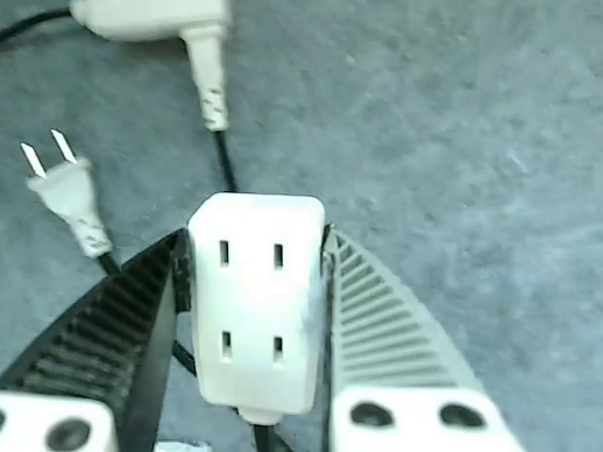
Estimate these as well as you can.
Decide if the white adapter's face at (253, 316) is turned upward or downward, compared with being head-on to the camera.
Downward.
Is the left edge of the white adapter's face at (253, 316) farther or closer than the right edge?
Farther.
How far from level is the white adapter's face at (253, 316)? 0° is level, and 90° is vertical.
9 deg.
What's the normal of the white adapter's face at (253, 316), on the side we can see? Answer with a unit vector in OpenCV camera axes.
[-0.10, 0.27, -0.96]
